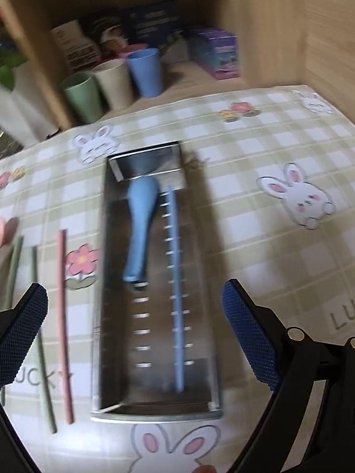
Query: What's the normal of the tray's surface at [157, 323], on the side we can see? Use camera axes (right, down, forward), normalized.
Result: [-0.12, -0.50, -0.86]
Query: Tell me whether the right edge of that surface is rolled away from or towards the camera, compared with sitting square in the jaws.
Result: towards
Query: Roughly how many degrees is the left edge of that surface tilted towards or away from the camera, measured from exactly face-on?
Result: away by 10 degrees
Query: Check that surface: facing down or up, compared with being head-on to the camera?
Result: up
